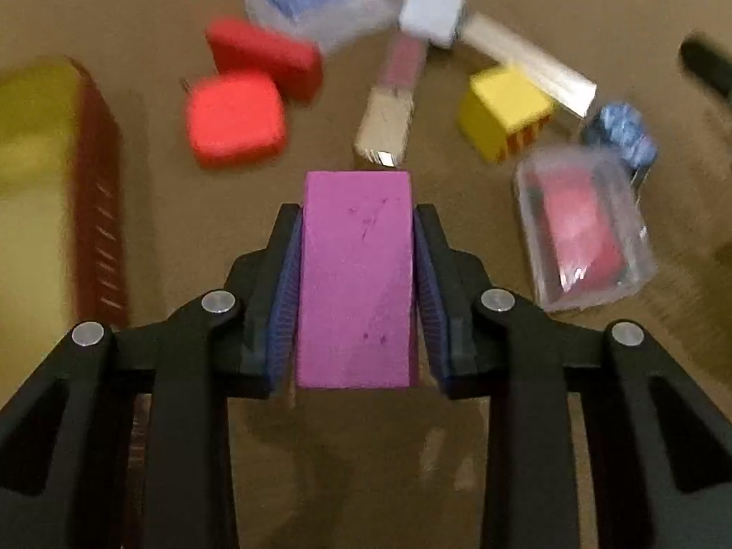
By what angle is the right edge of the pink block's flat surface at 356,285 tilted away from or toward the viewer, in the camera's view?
toward the viewer by 3°

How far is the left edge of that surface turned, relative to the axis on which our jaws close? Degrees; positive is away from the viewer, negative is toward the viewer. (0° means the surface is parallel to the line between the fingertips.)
4

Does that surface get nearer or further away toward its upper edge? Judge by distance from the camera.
further away

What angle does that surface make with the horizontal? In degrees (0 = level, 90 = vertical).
5°

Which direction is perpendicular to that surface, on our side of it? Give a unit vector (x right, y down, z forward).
(-0.03, -0.24, -0.97)

